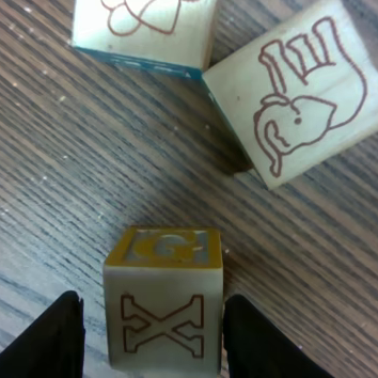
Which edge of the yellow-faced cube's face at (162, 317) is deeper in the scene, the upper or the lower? Lower.
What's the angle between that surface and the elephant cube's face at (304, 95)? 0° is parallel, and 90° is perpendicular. 3 degrees.
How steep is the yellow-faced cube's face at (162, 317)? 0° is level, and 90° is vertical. 4 degrees.
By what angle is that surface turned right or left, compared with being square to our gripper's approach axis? 5 degrees left.
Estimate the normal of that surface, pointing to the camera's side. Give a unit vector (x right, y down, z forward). x=-0.02, y=0.17, z=-0.99
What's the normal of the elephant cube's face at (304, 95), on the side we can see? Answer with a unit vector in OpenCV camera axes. x=-0.05, y=0.21, z=-0.98
